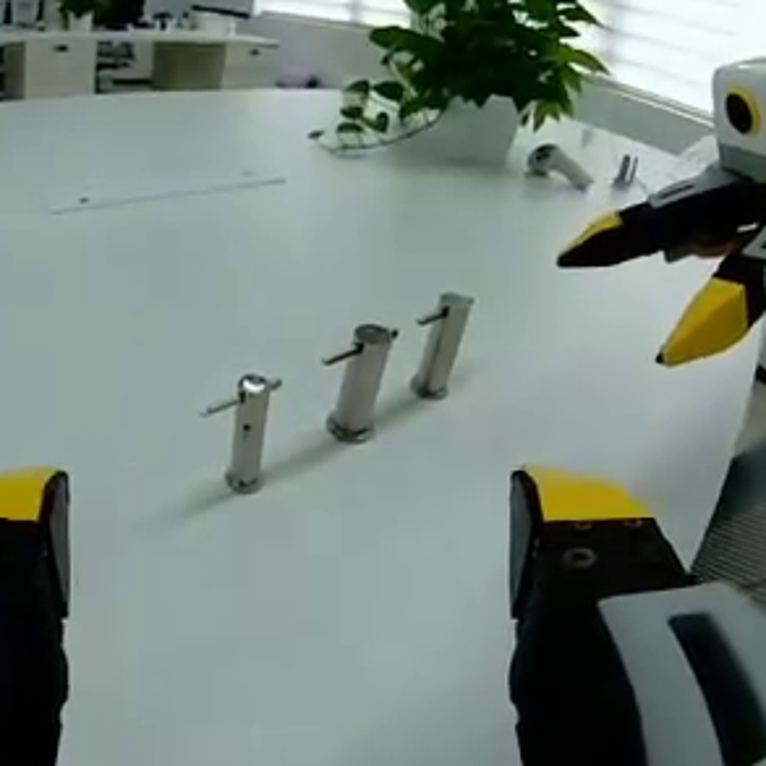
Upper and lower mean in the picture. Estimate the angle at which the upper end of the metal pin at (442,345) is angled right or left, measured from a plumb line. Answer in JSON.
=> {"direction": "none", "degrees": 0}
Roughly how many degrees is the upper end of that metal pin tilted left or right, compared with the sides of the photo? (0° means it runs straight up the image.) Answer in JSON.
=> {"direction": "right", "degrees": 17}
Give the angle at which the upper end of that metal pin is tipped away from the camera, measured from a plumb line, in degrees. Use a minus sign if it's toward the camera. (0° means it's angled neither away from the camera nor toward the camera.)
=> 3
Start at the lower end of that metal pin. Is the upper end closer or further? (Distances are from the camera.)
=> Closer.
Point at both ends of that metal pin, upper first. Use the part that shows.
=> (457,293) and (425,397)
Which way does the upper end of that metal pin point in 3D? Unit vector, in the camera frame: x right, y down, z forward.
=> (0.22, -0.81, -0.54)
